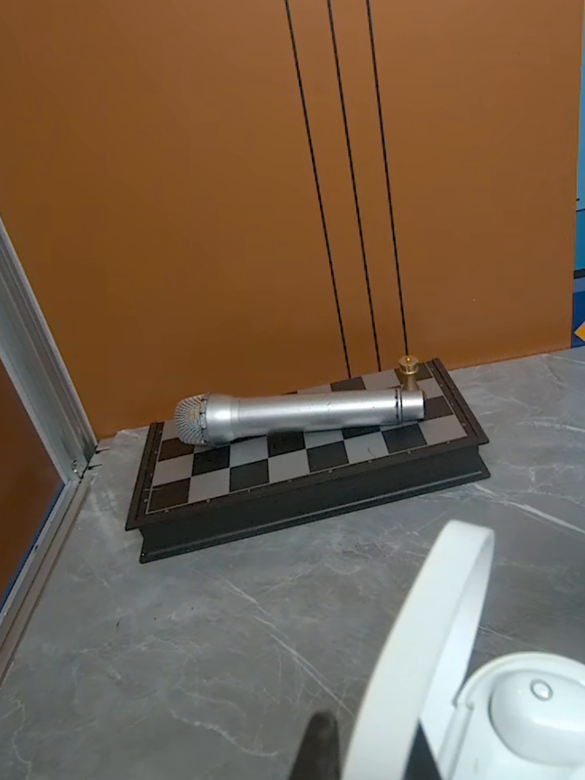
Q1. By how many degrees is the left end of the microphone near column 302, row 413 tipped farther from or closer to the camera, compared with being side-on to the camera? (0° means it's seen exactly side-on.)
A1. 9° farther

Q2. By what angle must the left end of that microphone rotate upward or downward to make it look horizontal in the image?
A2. turn it 4° up

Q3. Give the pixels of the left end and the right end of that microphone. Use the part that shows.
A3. column 173, row 422 and column 424, row 405

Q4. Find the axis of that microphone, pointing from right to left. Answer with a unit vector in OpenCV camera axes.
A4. x=-0.98, y=0.07, z=0.16

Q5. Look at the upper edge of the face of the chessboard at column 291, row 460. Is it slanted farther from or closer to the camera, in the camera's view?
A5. farther

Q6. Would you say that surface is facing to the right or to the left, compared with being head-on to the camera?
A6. left

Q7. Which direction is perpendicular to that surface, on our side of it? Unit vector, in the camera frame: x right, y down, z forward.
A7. x=-0.21, y=-0.84, z=-0.49

